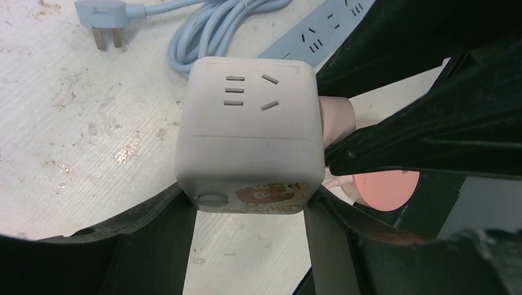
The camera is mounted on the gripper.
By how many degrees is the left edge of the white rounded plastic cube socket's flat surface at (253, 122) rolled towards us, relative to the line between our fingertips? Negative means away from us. 4
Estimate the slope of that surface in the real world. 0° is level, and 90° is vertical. 25°
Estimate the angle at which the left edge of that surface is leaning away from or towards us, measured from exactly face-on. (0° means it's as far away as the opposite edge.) 3° towards
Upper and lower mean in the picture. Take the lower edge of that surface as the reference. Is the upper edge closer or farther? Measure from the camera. farther
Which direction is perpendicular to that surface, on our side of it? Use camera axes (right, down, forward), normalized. (0.06, -0.36, -0.93)
